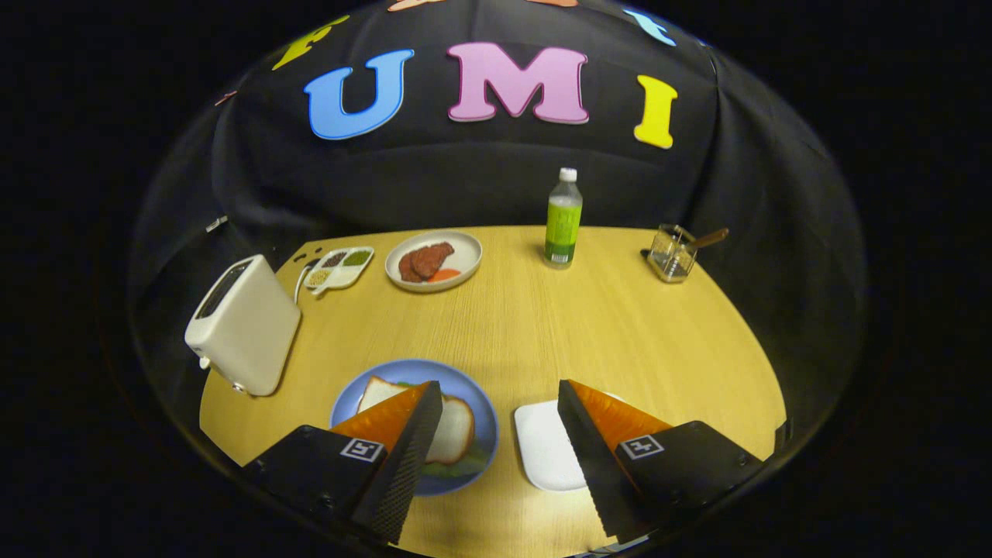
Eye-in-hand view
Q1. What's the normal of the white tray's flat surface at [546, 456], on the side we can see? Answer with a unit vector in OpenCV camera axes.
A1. x=-0.05, y=-0.81, z=-0.59

